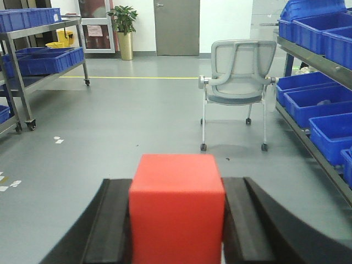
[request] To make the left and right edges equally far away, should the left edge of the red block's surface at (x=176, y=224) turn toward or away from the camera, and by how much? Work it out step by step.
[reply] Normal (right, down, forward): (0.02, 0.23, -0.97)
Result: turn it away from the camera by 1 deg
